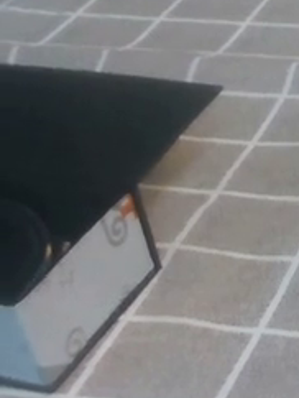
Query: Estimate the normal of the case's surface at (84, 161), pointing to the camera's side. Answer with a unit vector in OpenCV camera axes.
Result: x=-0.22, y=-0.78, z=-0.58
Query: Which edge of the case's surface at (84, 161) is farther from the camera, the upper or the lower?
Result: Upper
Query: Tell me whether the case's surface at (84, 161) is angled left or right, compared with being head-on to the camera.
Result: Left
